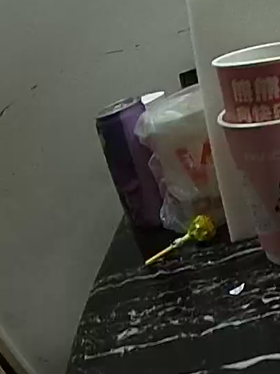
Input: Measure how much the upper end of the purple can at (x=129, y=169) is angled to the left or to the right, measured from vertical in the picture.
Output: left by 18°
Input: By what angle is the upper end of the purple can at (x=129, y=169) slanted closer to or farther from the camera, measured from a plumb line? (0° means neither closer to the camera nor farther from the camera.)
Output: farther by 3°
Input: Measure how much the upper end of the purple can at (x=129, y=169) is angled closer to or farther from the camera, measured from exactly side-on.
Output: closer by 15°
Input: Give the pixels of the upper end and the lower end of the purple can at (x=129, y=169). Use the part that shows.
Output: (x=111, y=104) and (x=151, y=233)
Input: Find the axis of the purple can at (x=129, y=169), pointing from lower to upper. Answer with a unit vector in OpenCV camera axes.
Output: x=-0.35, y=-0.89, z=-0.30
